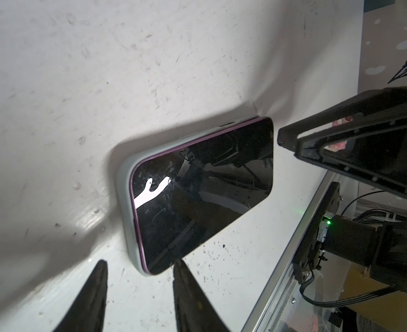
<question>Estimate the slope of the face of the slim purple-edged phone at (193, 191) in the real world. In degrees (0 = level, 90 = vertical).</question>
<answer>3 degrees</answer>
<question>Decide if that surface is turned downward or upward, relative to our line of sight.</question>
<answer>down</answer>
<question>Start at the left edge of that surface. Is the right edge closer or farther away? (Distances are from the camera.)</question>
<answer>farther away</answer>
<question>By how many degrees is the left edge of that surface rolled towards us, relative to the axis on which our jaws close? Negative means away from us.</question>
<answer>30</answer>
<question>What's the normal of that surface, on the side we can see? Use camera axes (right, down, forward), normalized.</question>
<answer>x=0.75, y=0.21, z=-0.63</answer>
